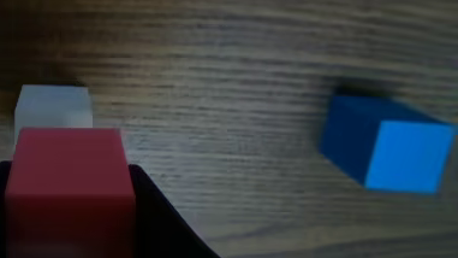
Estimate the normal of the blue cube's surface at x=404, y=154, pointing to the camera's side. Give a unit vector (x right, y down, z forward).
(0.34, 0.38, -0.86)

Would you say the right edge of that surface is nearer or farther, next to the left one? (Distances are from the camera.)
Farther

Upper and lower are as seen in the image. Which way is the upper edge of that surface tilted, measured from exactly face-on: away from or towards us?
Towards

